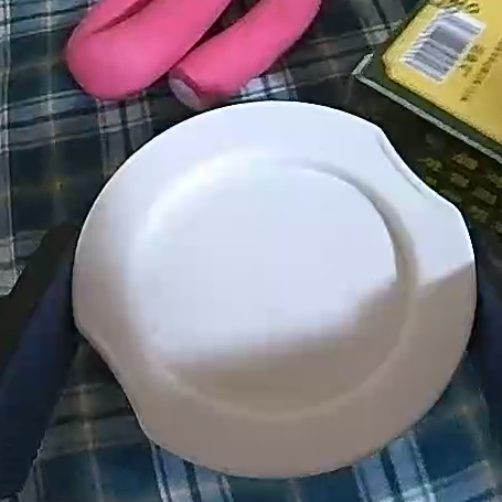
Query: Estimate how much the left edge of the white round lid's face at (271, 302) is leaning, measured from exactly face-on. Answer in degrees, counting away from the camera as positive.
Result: -2
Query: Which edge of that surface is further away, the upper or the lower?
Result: The upper edge.
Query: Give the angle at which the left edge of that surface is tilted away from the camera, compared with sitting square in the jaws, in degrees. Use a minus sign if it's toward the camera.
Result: -1
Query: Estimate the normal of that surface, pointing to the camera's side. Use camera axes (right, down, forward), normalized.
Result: x=0.01, y=-0.32, z=-0.95
